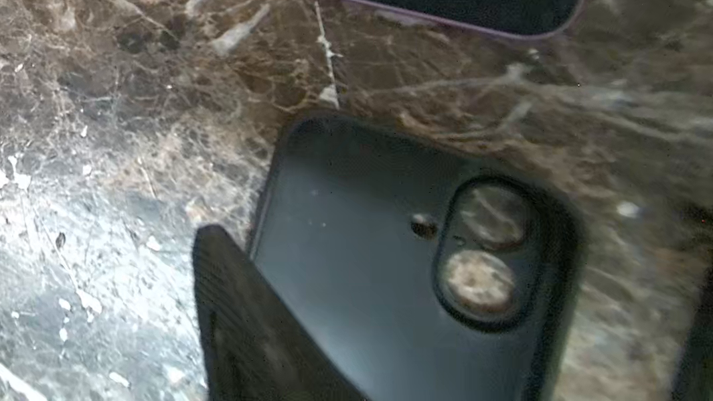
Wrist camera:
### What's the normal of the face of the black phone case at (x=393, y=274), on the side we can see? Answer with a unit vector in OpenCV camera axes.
(0.15, 0.28, -0.95)

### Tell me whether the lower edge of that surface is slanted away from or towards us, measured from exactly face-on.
away from us

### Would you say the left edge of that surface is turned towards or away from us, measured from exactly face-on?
towards us

